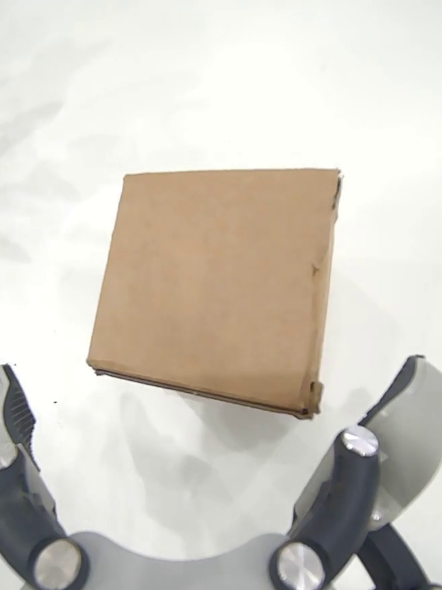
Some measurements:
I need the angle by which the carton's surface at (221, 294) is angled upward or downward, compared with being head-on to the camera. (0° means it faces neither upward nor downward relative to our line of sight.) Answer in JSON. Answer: {"direction": "up", "degrees": 16}
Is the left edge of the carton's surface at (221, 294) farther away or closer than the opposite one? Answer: Farther away
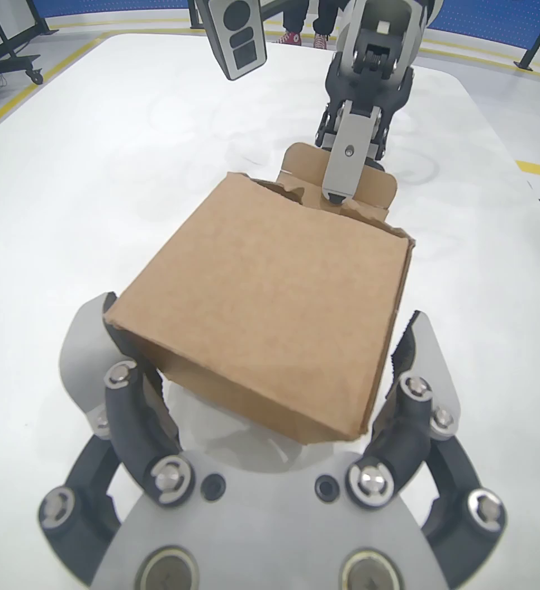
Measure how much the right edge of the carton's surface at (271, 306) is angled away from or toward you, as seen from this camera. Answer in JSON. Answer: {"direction": "away", "degrees": 4}
